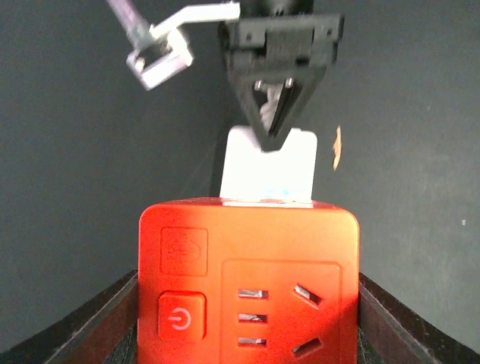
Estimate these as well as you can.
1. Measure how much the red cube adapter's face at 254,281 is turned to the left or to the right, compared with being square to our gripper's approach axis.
4 degrees to the left
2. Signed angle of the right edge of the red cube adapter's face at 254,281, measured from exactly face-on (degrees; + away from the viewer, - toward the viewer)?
-3
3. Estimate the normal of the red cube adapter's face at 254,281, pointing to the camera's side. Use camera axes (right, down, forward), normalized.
(-0.09, -0.02, -1.00)
